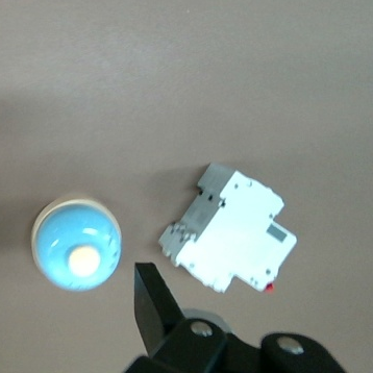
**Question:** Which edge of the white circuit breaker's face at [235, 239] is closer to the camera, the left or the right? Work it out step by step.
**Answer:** Normal (right, down, forward): [0.38, 0.22, -0.90]
Result: Left

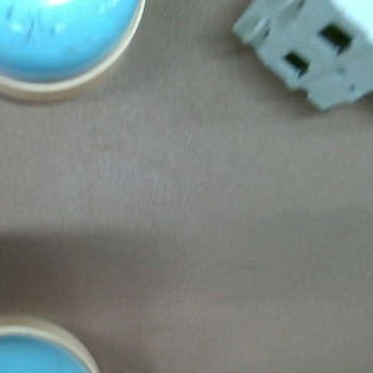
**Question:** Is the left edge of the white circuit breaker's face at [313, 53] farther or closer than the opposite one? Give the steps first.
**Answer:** Normal (right, down, forward): [-0.61, 0.74, -0.28]
Result: Farther

